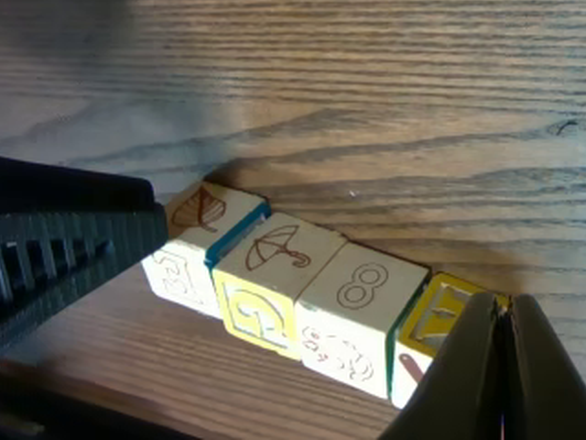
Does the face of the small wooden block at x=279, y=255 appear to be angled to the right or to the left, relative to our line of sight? Left.
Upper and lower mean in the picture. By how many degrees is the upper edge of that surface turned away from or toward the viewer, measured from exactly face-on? Away by 46 degrees.
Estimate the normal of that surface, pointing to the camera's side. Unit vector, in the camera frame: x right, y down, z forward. (-0.11, -0.76, -0.65)
